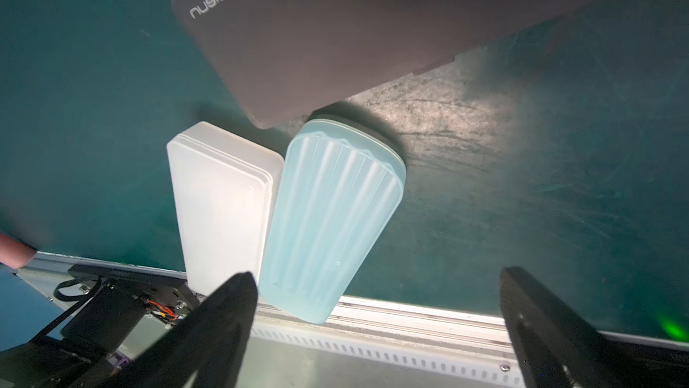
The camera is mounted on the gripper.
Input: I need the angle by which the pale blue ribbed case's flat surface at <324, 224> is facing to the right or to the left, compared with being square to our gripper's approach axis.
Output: 12 deg left
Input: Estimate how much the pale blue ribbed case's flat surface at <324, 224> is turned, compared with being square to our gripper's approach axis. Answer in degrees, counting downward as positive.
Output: 5
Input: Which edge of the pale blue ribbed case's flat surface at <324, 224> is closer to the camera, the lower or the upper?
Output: upper
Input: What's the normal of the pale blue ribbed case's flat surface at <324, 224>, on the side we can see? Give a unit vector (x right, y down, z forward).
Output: x=-0.30, y=0.64, z=-0.71
